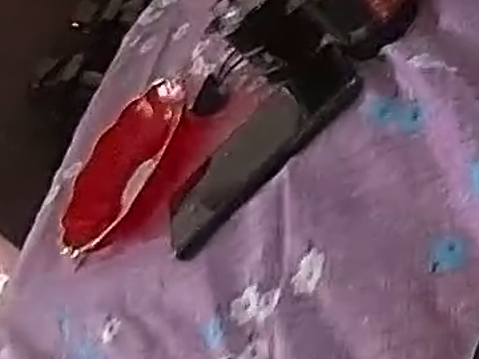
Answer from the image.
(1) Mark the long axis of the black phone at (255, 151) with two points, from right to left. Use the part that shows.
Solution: (349, 62) and (164, 243)
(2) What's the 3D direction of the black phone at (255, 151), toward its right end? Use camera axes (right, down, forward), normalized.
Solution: x=0.70, y=-0.66, z=-0.27
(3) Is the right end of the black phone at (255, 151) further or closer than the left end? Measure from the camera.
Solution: Closer
